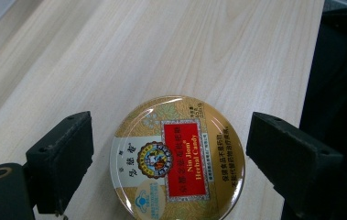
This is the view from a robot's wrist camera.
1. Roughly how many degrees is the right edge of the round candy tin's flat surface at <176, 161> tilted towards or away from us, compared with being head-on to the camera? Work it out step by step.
Normal (right, down, forward): (0.13, -0.32, -0.94)
Result: 8 deg away from us
